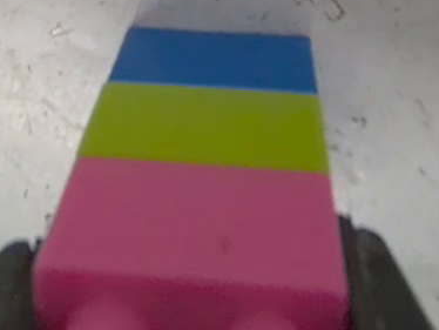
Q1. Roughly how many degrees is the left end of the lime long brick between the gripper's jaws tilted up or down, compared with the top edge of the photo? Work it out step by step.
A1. Ends: left (83, 116); right (328, 137)
Result: 5 degrees up

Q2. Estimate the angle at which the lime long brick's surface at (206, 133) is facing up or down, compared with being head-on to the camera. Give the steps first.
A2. Normal (right, down, forward): (0.05, -0.84, -0.54)
Result: 59 degrees up

